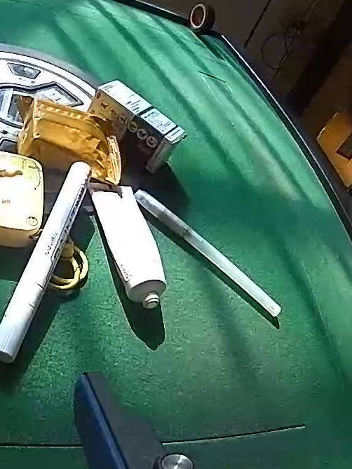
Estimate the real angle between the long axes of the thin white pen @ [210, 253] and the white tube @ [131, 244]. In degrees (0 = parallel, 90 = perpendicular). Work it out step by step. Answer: Ends: left [135, 192]; right [280, 318]
Axis, right to left (right, down, forward): x=-0.78, y=-0.62, z=-0.07
Other ends: upper [107, 183]; lower [153, 307]
Other axis, lower to upper: x=-0.33, y=-0.69, z=0.64
Result: 50°
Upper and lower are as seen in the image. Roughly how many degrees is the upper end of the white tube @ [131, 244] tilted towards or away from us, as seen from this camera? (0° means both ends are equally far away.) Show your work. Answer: Ends: upper [107, 183]; lower [153, 307]
Axis, lower to upper (right, down, forward): x=-0.33, y=-0.69, z=0.64
Result: 42° away
